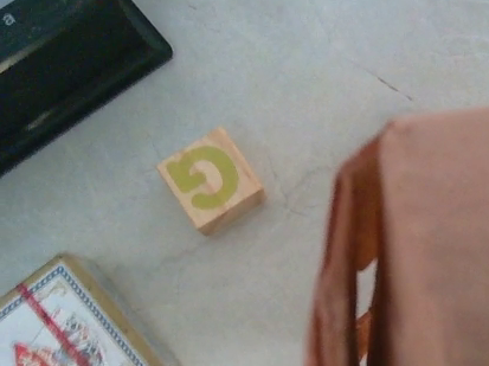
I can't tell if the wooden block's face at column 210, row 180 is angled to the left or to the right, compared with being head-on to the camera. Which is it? left
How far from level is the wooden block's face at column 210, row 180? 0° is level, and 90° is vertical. 0 degrees
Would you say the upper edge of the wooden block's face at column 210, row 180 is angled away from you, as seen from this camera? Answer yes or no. yes
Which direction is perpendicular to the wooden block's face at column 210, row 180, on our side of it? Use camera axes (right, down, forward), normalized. [-0.20, -0.33, -0.92]
